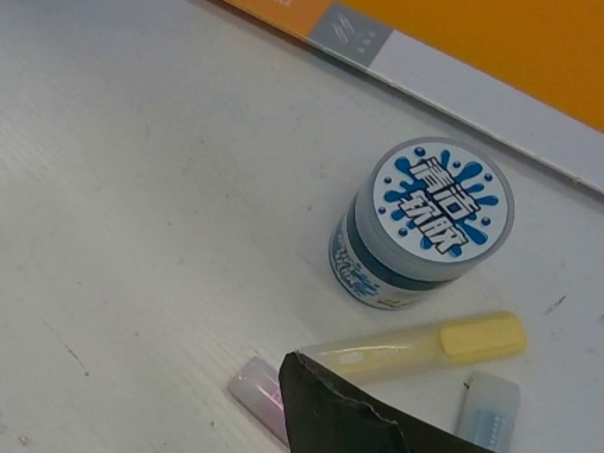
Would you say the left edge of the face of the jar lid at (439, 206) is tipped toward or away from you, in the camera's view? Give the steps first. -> Normal (right, down, forward): (0.19, -0.39, -0.90)
Result: Toward me.
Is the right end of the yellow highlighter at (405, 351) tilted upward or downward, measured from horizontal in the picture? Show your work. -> Ends: right (524, 333); left (302, 366)
Result: Upward.
